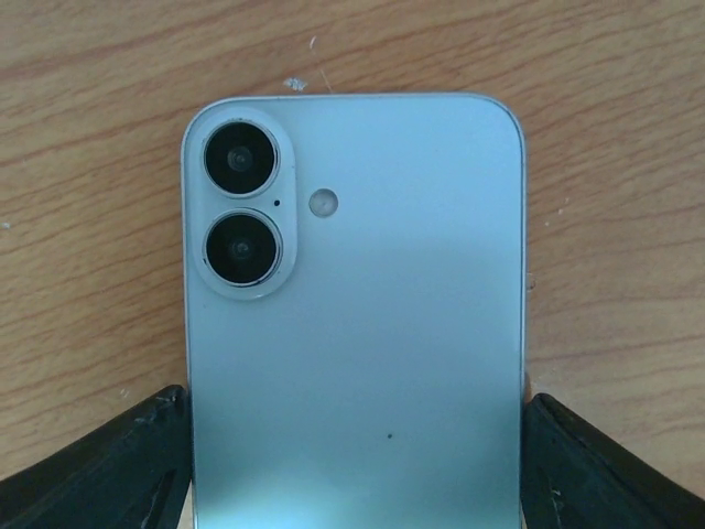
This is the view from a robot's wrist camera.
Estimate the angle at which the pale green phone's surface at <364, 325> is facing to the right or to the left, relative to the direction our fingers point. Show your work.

Normal (right, down, forward): x=0.03, y=0.05, z=-1.00
Fingers: x=0.01, y=-0.47, z=0.88
Result: To the right by 3 deg.

